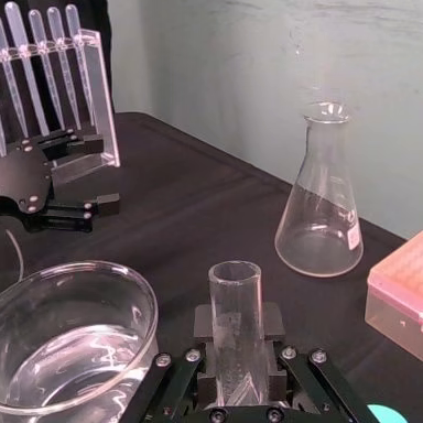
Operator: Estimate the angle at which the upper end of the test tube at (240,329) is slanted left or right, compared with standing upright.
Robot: left by 1°
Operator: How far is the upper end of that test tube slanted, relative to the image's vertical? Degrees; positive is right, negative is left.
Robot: -2
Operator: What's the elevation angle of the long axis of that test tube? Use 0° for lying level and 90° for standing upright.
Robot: 61°
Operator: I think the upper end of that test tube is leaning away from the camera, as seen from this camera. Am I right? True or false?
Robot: false
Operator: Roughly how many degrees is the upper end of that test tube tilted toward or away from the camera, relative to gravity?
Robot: away by 29°
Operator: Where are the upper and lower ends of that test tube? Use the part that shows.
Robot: (238,261) and (242,405)
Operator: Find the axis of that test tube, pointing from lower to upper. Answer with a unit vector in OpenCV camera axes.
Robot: x=-0.03, y=-1.00, z=-0.07
